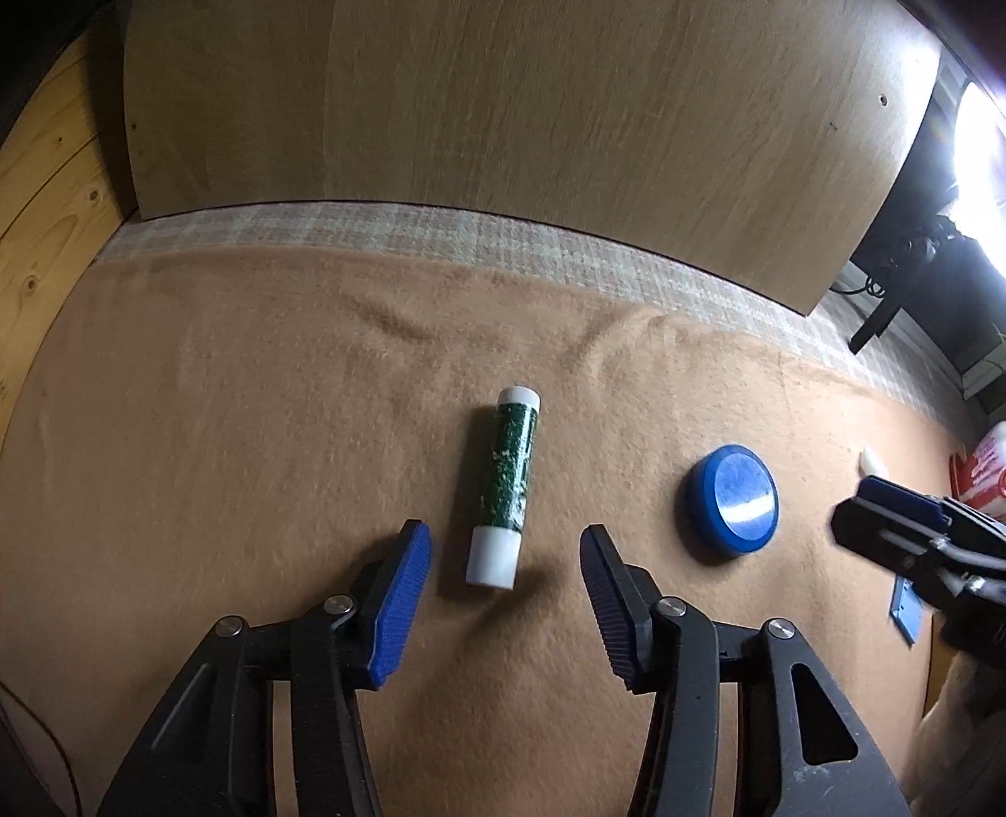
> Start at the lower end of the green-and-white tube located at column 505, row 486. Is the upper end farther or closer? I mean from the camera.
Farther.
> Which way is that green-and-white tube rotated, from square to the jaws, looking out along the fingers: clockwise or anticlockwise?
Clockwise.
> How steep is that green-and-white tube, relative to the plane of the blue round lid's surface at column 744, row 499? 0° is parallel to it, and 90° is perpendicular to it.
2°.
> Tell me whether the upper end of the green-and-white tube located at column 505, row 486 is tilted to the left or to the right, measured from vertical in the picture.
Right.
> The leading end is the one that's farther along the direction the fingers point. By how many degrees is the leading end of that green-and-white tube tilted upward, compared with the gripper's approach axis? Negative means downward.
50
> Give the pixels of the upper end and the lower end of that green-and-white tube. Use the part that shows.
column 522, row 386 and column 488, row 586
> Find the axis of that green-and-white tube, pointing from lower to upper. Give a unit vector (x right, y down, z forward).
[0.16, -0.87, 0.46]
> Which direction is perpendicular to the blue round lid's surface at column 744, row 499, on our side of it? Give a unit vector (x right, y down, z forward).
[0.17, -0.46, -0.87]
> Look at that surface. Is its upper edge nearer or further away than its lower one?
Further away.
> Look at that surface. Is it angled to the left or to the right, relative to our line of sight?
Right.
